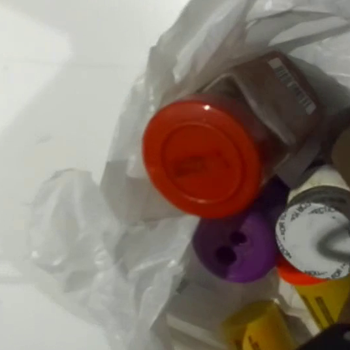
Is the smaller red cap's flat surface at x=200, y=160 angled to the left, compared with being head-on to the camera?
yep

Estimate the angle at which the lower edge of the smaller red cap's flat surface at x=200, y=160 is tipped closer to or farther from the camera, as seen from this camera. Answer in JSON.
{"direction": "farther", "degrees": 22}

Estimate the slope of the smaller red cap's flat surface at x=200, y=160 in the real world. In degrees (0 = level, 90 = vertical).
2°

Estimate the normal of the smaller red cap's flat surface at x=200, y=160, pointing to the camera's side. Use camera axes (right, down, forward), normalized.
x=-0.41, y=0.38, z=-0.83

